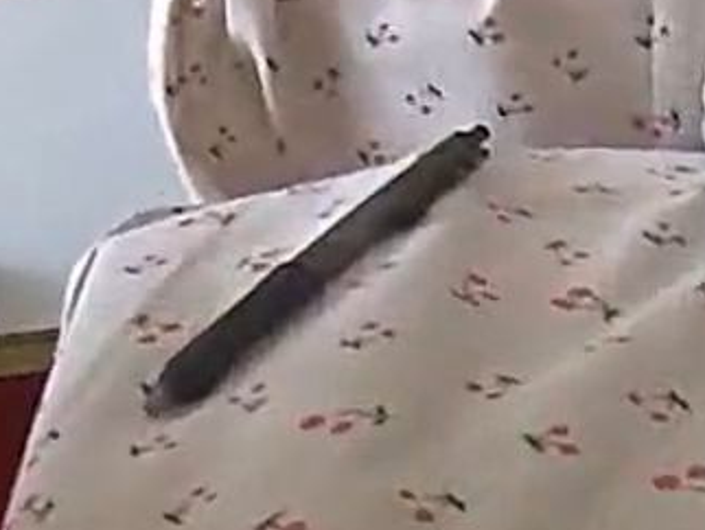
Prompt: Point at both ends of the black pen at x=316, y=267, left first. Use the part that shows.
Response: x=150, y=411 and x=489, y=133

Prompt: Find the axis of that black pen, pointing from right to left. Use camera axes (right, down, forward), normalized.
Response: [-0.59, 0.51, -0.63]

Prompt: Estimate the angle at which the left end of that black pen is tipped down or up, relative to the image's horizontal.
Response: Down by 39°

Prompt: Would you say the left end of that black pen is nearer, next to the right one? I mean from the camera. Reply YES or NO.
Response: YES

